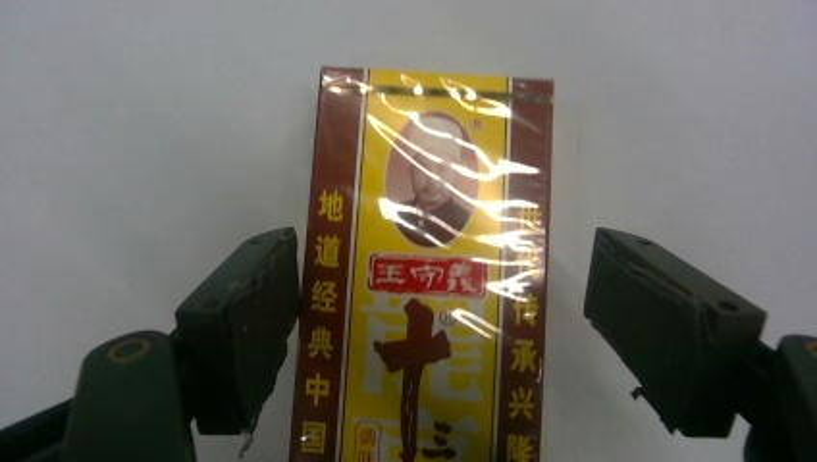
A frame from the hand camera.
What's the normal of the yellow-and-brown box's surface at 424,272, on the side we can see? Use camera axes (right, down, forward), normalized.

x=-0.02, y=-0.06, z=-1.00

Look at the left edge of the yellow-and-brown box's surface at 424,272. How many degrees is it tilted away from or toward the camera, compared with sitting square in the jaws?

Away by 2°

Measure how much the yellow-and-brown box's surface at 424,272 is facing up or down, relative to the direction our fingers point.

Up by 21°

